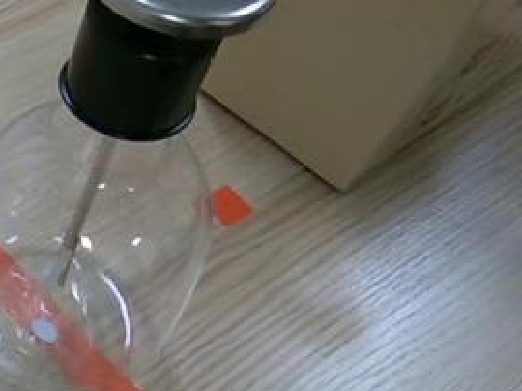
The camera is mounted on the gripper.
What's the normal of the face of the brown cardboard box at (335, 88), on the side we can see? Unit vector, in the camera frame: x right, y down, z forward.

(-0.54, 0.39, -0.75)

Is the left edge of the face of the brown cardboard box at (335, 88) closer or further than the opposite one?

Further

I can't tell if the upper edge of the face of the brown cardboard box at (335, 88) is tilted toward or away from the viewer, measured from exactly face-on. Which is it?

Toward

